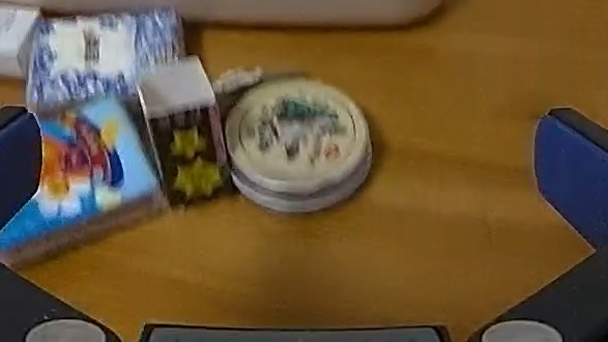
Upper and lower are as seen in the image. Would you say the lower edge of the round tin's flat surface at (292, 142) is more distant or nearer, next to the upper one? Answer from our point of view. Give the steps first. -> Normal (right, down, forward): x=-0.01, y=-0.58, z=-0.81
Result: nearer
